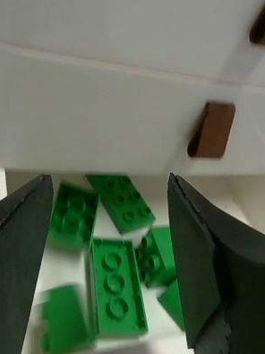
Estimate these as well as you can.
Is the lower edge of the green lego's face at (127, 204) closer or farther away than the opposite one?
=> Closer
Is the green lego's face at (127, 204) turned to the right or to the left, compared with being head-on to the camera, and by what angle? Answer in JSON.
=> {"direction": "right", "degrees": 23}
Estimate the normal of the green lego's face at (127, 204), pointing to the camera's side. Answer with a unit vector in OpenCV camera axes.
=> x=0.34, y=-0.59, z=-0.73
